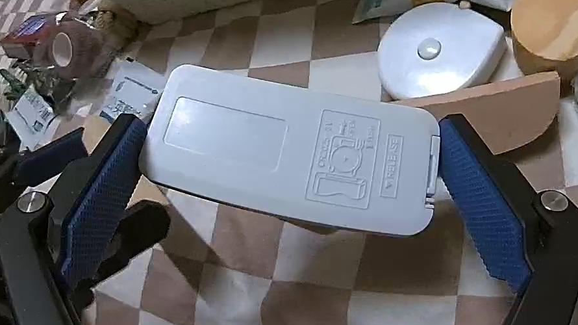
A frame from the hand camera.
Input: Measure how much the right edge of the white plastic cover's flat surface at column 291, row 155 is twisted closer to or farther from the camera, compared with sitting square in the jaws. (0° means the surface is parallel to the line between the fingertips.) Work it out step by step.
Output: Normal (right, down, forward): x=-0.01, y=-0.23, z=-0.97
Line between the fingertips: x=1.00, y=0.00, z=-0.01
Result: 0°
